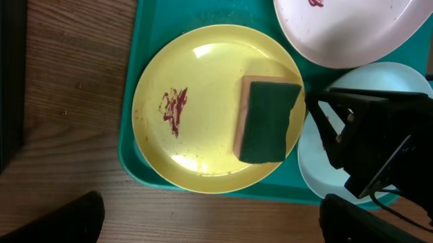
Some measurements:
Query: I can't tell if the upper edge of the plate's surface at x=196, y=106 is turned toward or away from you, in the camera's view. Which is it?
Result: toward
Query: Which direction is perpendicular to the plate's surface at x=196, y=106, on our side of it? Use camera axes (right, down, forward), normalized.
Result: x=0.19, y=0.32, z=-0.93
